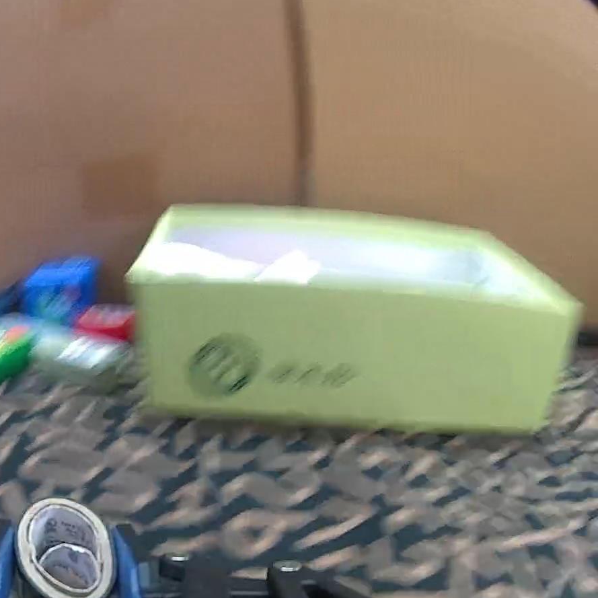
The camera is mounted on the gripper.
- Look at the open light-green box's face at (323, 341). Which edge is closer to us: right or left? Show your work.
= Normal (right, down, forward): x=0.13, y=0.38, z=-0.92
Result: Left.
